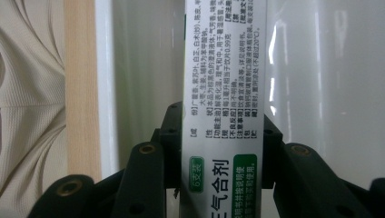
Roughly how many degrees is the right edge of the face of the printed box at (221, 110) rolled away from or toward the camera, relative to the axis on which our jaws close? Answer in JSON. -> {"direction": "toward", "degrees": 2}
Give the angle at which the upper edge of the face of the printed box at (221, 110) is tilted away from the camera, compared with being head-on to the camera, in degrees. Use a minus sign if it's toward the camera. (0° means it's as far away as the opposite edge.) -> -2
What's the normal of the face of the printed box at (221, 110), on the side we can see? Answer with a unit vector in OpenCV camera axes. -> x=-0.03, y=0.02, z=-1.00
